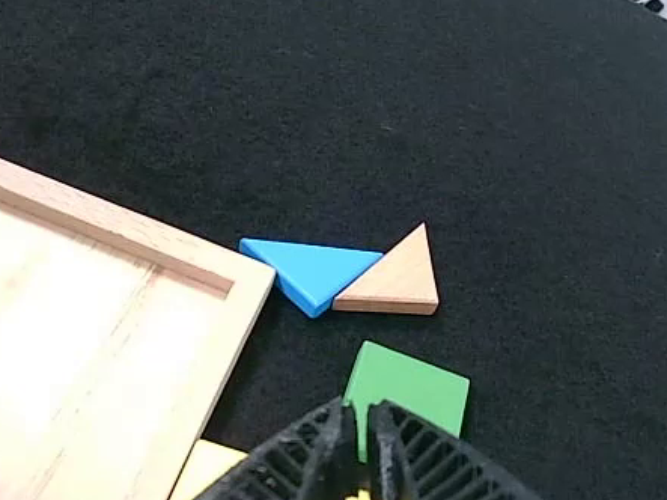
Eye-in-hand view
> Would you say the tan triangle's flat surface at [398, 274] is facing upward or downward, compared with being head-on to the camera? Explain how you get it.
Normal (right, down, forward): (0.19, -0.55, -0.81)
Result: up
